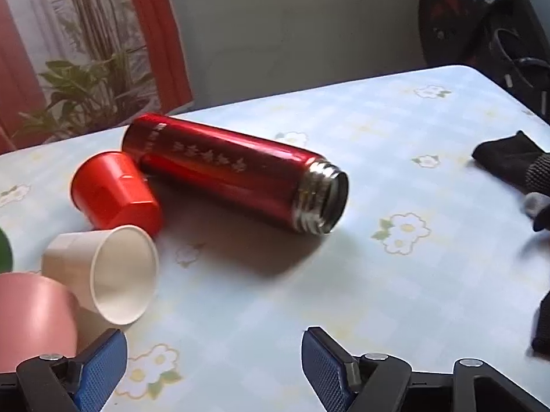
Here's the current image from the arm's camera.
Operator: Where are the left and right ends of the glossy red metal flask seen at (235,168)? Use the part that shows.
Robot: (126,130) and (343,209)
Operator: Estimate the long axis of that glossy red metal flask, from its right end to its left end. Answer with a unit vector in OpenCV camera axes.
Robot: [-0.82, -0.34, 0.46]
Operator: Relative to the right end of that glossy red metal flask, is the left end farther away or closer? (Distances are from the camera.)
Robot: farther away
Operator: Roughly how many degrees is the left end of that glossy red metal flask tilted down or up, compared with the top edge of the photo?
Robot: up by 20 degrees
